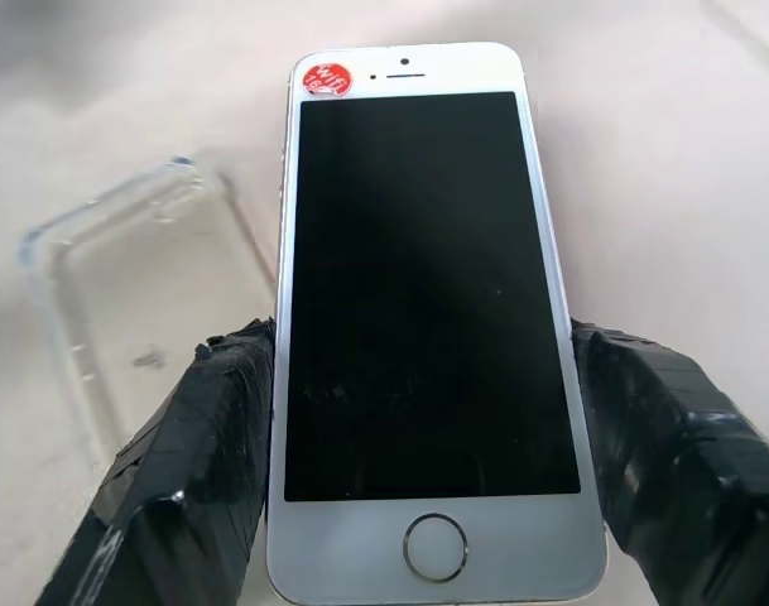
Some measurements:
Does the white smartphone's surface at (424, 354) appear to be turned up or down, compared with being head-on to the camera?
up

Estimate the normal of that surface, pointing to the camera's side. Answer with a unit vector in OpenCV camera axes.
x=-0.04, y=-0.40, z=-0.91

